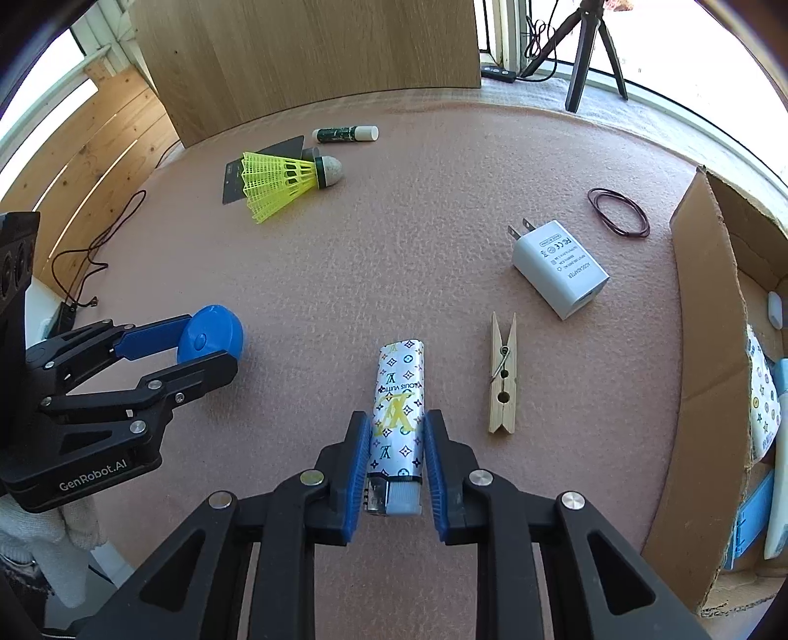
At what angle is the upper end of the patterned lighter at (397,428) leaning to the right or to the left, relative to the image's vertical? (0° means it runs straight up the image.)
2 deg right
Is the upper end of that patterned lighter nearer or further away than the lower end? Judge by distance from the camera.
further away
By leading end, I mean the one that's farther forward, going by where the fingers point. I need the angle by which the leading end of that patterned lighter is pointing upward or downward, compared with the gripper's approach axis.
44 deg up
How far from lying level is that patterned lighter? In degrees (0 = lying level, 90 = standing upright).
9 deg
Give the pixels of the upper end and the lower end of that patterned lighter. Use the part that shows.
(401,339) and (393,515)
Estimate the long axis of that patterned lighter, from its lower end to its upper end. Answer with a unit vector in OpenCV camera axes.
[0.05, -0.81, 0.58]
